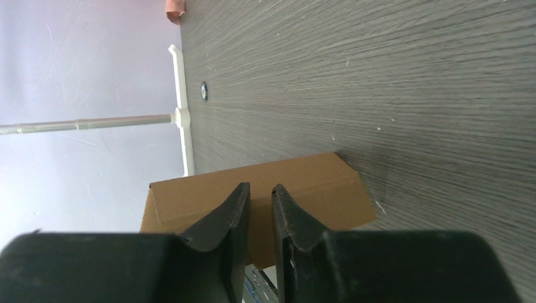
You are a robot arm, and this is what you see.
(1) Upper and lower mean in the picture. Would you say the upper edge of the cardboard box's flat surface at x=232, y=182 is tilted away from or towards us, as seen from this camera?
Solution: Away from us.
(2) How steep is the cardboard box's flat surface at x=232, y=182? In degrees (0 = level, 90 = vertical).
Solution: 89 degrees.
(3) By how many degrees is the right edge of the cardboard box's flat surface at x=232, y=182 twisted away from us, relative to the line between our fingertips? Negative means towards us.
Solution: 2
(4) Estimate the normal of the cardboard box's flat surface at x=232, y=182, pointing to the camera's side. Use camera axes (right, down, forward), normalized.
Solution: x=0.05, y=-0.90, z=-0.44
